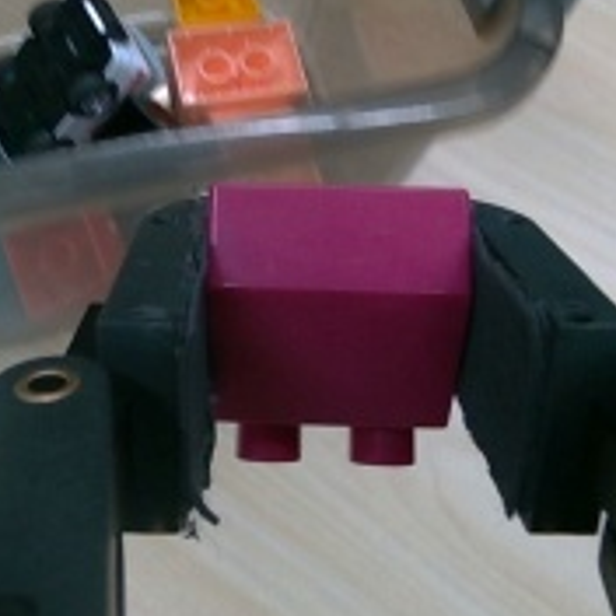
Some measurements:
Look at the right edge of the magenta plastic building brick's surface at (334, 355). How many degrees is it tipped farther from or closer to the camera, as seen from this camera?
4 degrees farther
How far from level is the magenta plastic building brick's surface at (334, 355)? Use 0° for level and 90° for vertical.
52 degrees
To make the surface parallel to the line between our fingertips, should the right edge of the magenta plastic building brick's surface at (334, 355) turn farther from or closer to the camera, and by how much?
turn it 2 degrees farther from the camera
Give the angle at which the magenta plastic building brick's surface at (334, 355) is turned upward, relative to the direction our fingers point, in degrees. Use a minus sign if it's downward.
-7
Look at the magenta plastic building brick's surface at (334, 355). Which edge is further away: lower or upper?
lower
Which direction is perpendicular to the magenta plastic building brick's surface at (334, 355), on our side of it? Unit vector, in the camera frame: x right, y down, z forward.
[0.03, 0.53, -0.85]
